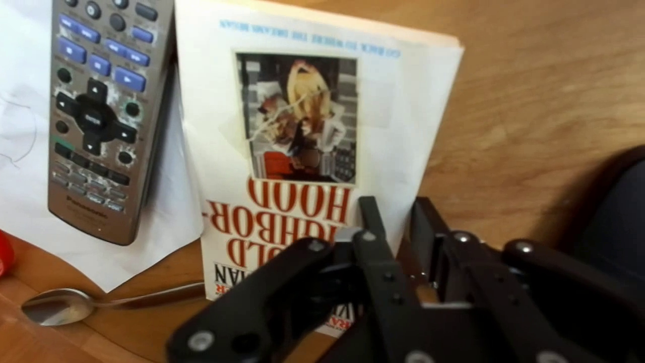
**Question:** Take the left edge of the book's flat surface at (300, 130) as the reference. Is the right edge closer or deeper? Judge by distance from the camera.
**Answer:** Closer.

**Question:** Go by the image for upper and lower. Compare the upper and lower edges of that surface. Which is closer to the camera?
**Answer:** Upper.

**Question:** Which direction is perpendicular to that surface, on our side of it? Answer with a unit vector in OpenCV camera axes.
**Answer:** (-0.22, 0.55, -0.81)

